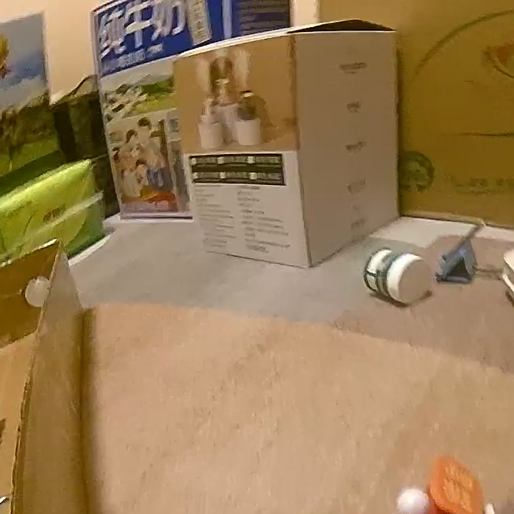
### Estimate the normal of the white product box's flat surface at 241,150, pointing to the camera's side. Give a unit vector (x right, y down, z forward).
(-0.66, 0.37, -0.65)

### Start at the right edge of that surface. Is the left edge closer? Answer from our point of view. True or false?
false

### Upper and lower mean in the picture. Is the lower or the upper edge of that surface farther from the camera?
the lower edge

